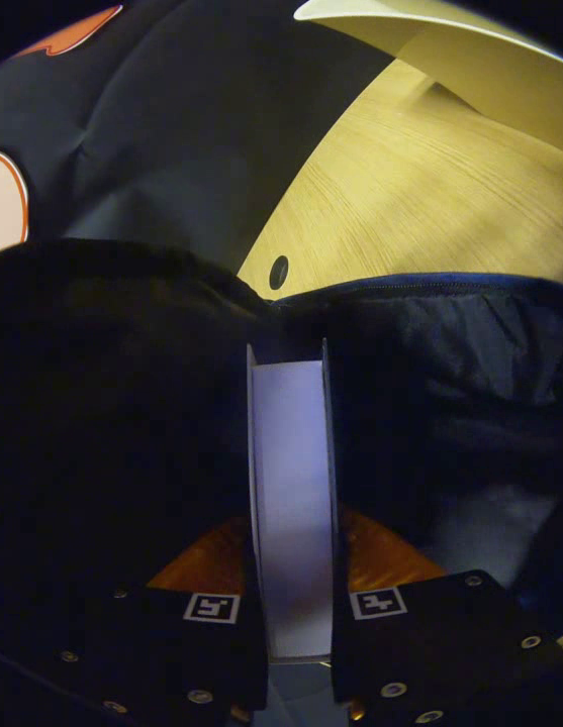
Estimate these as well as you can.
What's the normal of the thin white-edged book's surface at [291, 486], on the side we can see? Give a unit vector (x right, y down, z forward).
(-0.03, -0.35, -0.93)
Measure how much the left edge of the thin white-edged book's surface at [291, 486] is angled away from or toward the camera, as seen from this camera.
0°
